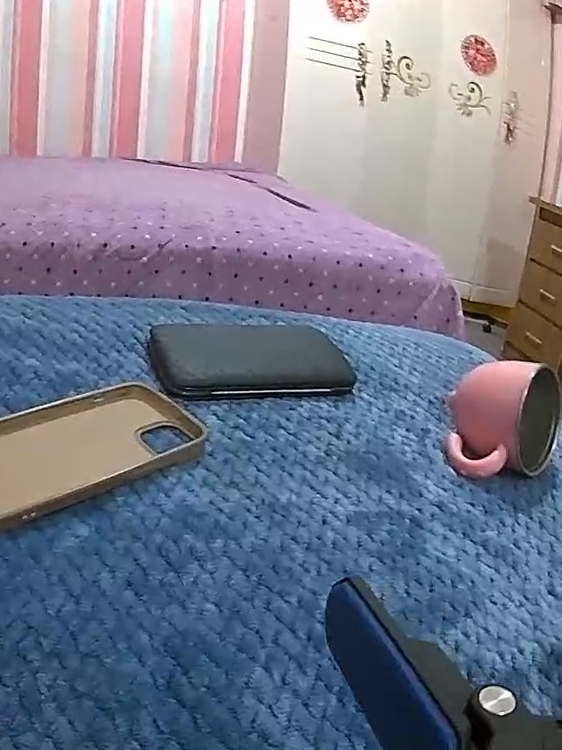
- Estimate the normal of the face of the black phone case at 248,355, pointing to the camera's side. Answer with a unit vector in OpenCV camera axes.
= (0.26, -0.81, -0.53)
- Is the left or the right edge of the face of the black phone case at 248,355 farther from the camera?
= Right
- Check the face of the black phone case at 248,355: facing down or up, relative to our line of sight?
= Up
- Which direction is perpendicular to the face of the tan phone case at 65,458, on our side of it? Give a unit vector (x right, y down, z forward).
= (0.24, -0.87, -0.42)
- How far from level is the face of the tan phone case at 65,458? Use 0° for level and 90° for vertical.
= 2°
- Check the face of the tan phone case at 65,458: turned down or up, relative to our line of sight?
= Up
